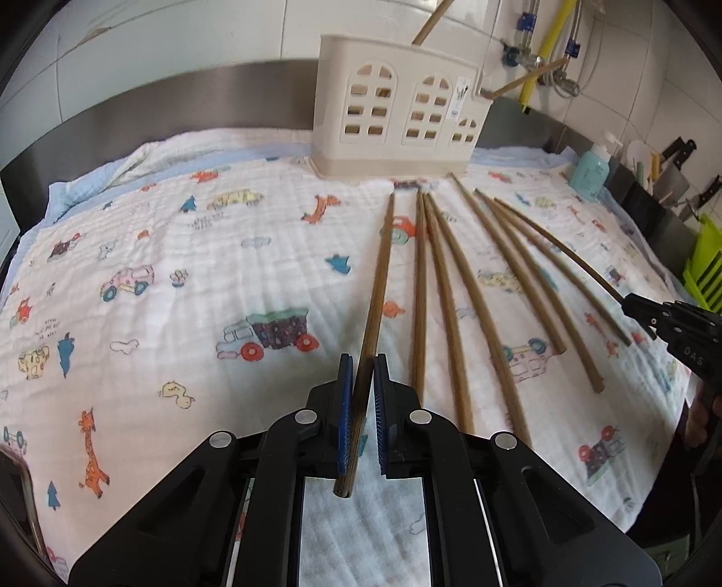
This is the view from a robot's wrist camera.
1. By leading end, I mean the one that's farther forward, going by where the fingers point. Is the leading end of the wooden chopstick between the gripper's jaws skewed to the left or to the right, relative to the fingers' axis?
right
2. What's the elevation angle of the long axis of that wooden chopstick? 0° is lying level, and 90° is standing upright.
1°
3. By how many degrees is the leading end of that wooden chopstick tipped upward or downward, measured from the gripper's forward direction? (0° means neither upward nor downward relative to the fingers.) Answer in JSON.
{"direction": "up", "degrees": 32}
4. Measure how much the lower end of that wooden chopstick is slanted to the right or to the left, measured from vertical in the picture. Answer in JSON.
{"direction": "left", "degrees": 9}
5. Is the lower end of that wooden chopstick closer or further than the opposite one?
closer
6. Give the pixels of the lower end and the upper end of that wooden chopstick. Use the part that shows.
344,497 and 392,192
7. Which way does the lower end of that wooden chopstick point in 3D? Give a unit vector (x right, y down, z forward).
x=-0.15, y=0.73, z=-0.66
